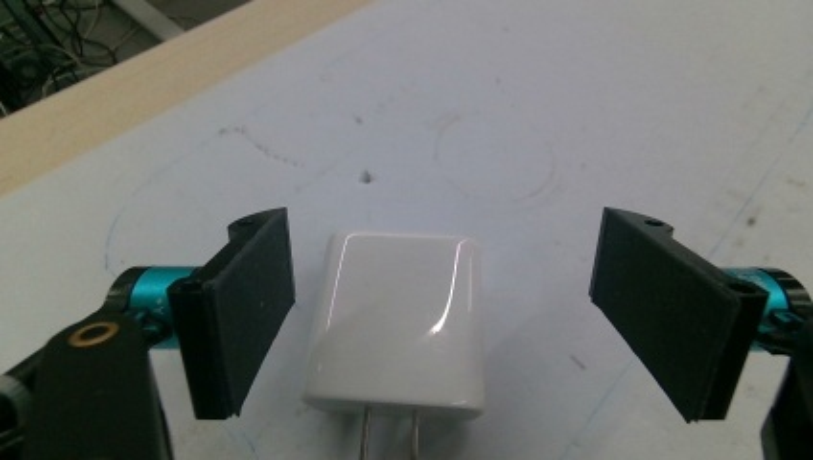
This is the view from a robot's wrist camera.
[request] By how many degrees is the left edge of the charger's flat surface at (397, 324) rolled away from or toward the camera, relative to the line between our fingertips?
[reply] toward by 1°
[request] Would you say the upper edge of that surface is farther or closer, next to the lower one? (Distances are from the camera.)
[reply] farther
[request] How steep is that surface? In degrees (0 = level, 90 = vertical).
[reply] 1°
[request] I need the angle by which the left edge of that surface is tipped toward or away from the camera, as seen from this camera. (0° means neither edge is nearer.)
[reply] 0°
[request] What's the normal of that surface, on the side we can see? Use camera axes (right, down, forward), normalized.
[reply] x=0.02, y=-0.51, z=-0.86
